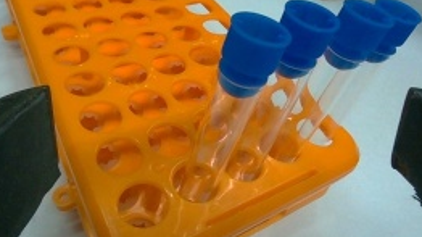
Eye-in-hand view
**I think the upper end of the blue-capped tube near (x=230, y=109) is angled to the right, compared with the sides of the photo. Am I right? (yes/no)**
yes

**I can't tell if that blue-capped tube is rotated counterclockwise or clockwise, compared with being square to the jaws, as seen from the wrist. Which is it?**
CW

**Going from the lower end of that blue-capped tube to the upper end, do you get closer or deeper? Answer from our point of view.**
closer

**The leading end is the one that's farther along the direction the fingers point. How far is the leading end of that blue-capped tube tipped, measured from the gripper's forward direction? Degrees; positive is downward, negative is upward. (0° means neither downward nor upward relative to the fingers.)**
59

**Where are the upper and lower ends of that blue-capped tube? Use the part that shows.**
(x=264, y=16) and (x=195, y=203)

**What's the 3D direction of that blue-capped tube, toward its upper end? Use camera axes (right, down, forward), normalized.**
[0.19, -0.59, -0.78]

